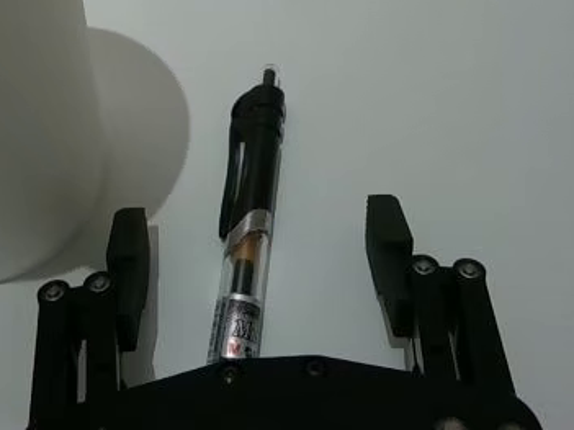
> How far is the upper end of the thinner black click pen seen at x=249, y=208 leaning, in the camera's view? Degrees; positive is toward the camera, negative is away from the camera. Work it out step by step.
Ends: upper x=261, y=66; lower x=235, y=365
Axis, lower to upper (right, down, forward): [0.05, -0.91, 0.40]
Result: -25
